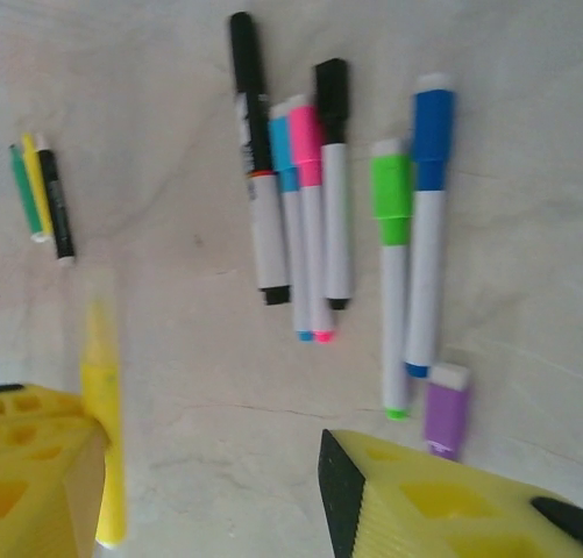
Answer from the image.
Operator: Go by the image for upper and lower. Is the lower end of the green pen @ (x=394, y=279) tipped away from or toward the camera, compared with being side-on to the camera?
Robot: away
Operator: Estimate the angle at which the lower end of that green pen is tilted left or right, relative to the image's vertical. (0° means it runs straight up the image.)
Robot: 0°
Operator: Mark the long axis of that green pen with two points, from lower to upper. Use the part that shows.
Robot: (x=394, y=419) and (x=393, y=139)
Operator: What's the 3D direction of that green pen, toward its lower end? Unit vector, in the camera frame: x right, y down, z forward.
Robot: (0.05, 0.97, 0.22)
